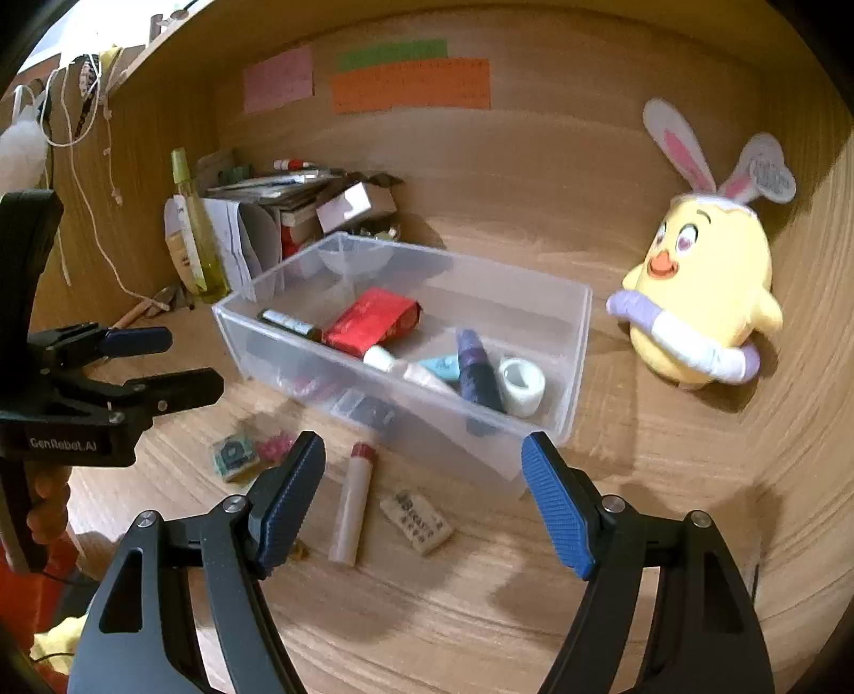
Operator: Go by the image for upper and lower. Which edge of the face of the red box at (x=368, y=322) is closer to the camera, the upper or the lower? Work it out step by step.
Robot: Normal (right, down, forward): x=-0.15, y=-0.60, z=-0.78
Result: the lower edge
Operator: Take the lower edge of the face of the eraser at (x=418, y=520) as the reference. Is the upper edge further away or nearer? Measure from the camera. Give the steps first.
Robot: Normal (right, down, forward): x=-0.03, y=-0.78, z=-0.63
Result: further away
